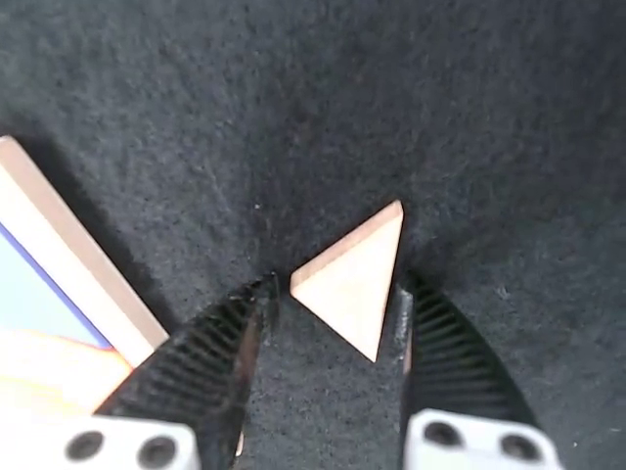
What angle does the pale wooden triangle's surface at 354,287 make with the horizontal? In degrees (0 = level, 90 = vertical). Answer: 2 deg.
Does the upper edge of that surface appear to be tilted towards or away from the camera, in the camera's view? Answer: Towards.
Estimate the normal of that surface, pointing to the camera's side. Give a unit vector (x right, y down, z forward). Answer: x=0.05, y=0.58, z=-0.81
